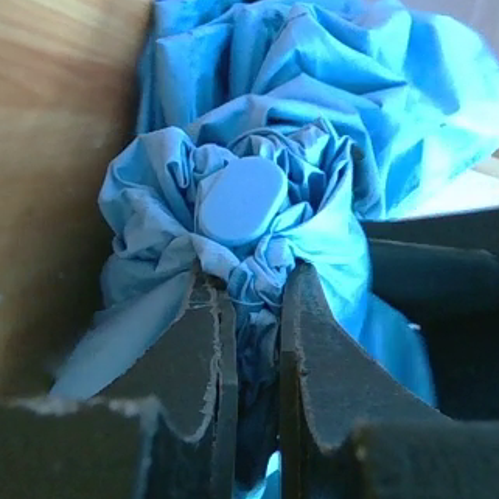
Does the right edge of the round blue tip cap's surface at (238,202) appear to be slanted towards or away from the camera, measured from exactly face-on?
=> towards
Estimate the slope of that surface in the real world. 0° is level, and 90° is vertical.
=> 79 deg
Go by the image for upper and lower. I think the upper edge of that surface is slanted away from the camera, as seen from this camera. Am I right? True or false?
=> true
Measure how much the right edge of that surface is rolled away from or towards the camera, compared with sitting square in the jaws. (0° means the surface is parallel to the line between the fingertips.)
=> 7 deg towards
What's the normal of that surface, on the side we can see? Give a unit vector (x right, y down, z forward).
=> x=-0.12, y=-0.52, z=-0.85
